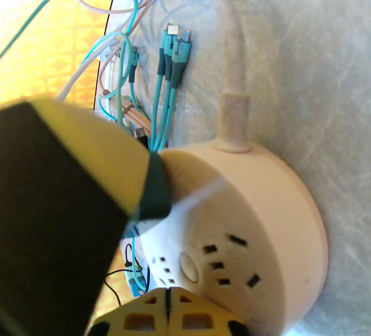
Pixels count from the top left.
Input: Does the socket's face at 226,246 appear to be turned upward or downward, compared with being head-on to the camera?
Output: downward
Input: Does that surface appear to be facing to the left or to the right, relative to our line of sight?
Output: to the left
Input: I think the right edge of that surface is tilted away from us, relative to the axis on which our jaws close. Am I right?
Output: no
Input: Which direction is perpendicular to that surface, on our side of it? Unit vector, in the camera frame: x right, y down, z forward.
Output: x=-0.78, y=0.22, z=-0.59
